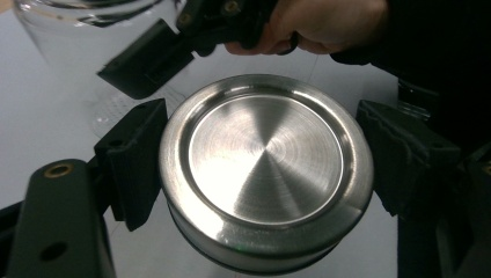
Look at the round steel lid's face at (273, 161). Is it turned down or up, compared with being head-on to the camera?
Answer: up
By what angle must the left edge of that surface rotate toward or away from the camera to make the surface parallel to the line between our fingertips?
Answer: turn it 1 degree away from the camera
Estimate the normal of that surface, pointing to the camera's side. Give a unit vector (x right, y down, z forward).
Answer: (0.02, -0.50, -0.87)
